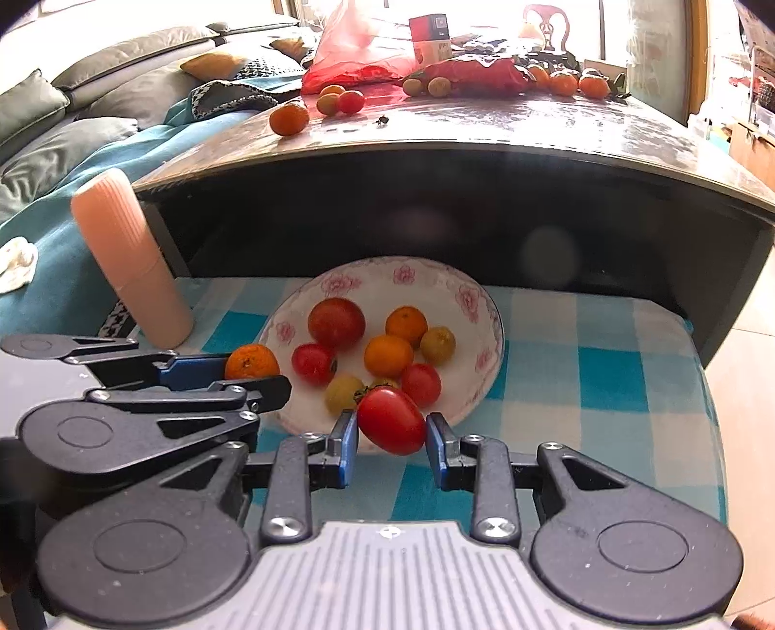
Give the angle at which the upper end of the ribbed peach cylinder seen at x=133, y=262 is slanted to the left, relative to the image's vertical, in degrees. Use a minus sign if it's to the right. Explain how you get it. Ends: upper x=97, y=175; lower x=178, y=345
Result: 26
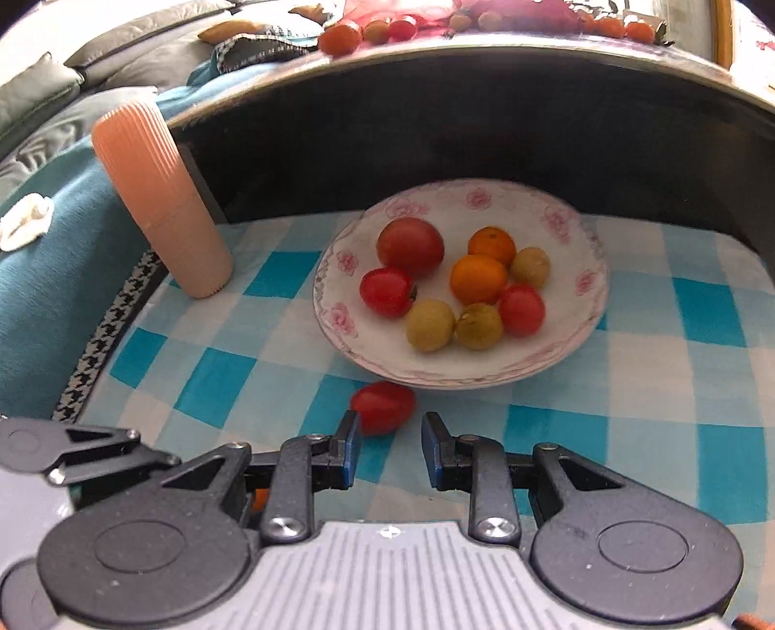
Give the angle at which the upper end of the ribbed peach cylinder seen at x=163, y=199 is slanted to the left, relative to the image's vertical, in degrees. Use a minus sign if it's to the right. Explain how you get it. Ends: upper x=116, y=107; lower x=218, y=290
Result: 29
